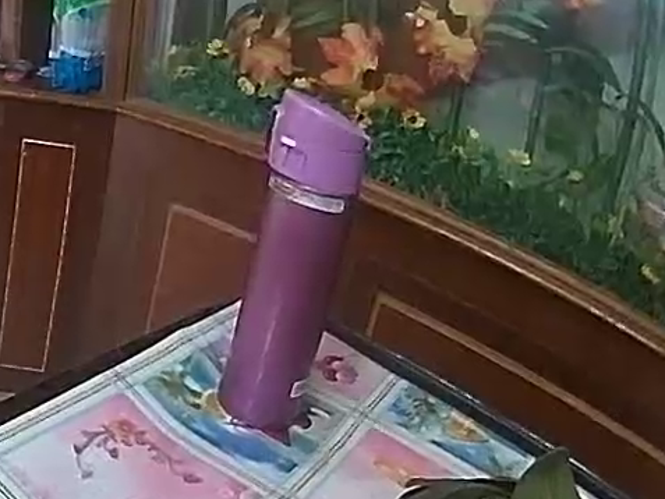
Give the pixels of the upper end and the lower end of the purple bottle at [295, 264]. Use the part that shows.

[328, 99] and [249, 426]

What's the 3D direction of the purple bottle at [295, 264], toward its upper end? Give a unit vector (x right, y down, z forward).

[0.27, -0.91, -0.32]

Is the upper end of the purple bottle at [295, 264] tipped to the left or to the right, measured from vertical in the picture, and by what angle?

To the right by 14 deg

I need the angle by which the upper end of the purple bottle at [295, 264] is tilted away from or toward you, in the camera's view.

Toward me by 21 deg

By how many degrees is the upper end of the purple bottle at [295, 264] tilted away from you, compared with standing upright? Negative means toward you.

-2

